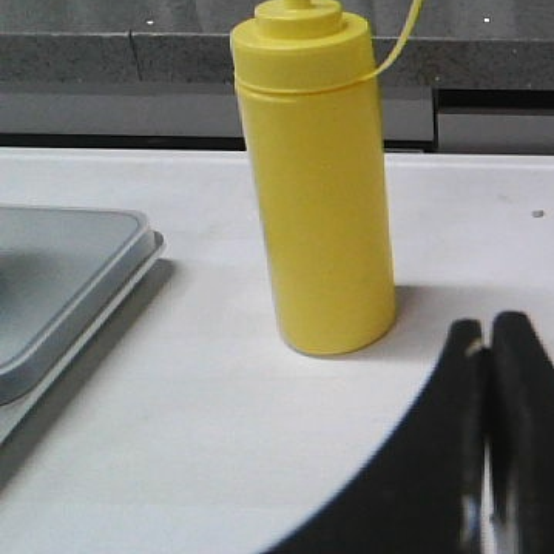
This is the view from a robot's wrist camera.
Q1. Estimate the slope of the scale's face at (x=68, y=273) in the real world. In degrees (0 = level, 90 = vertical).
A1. 2°

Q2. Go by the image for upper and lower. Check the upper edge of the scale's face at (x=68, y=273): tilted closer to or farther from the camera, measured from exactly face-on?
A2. farther

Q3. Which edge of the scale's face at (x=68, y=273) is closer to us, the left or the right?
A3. right

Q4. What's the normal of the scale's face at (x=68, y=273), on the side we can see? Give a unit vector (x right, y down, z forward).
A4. [-0.14, -0.81, -0.57]

